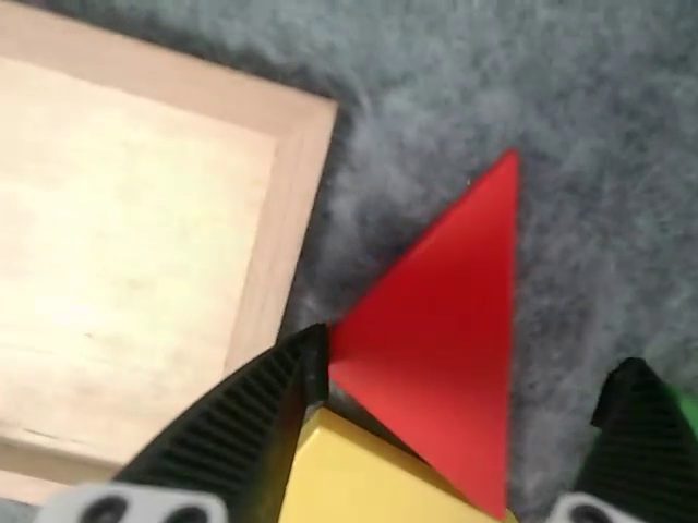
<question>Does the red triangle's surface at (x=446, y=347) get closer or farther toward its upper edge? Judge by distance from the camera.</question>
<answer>Closer</answer>
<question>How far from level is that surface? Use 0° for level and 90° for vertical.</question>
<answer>3 deg</answer>
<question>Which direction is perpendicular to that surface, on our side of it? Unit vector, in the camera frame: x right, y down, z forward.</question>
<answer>[-0.02, 0.34, -0.94]</answer>
